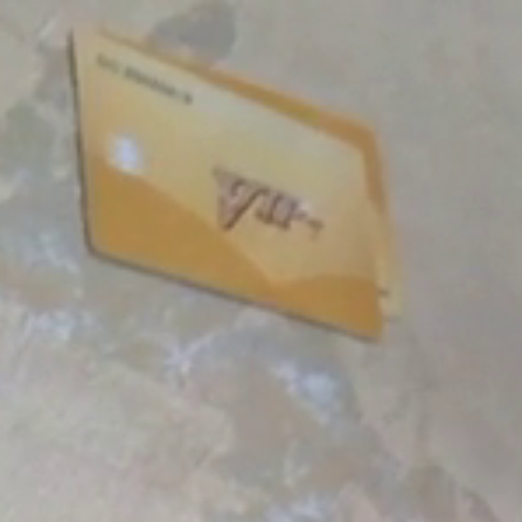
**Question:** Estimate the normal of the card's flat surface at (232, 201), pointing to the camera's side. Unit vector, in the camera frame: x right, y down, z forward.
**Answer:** [0.60, -0.43, -0.68]

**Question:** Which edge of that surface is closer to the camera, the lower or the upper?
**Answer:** The lower edge

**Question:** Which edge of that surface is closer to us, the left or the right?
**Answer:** The left edge

